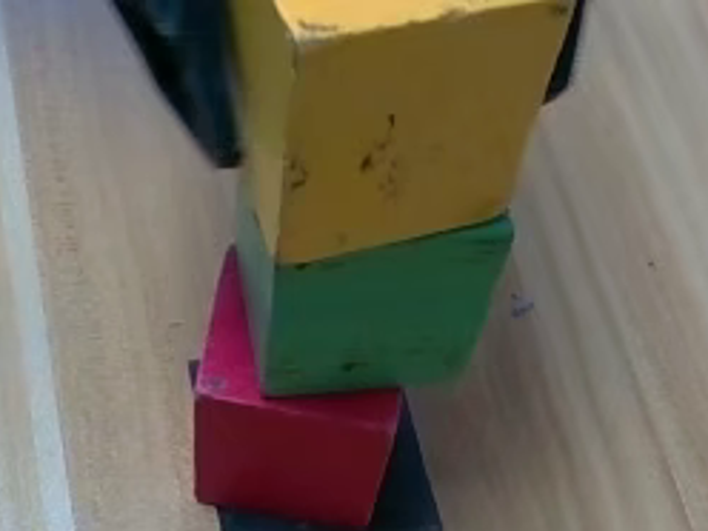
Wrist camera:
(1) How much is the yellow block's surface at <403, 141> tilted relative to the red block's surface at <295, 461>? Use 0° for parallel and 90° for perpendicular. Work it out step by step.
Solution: Normal (right, down, forward): (0.33, 0.68, -0.66)
Other normal: (-0.09, 0.67, -0.74)
Result: 25 deg.
